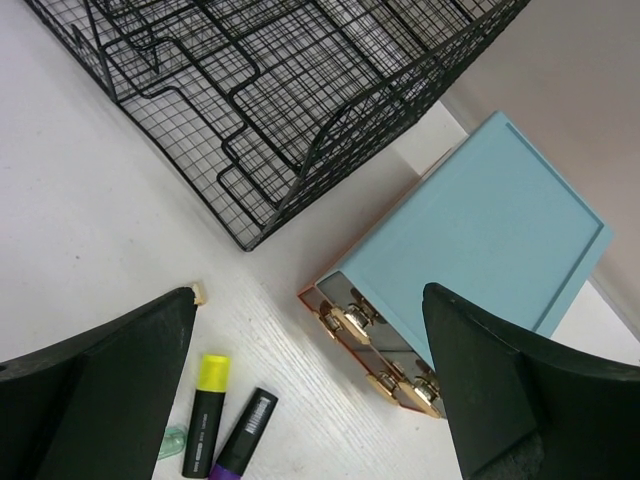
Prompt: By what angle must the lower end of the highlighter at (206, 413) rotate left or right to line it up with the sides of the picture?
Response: Turn it right by 11 deg

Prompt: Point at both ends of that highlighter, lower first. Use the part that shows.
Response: (193, 478) and (217, 355)

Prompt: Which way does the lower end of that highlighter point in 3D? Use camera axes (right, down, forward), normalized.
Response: (-0.14, 0.95, -0.28)

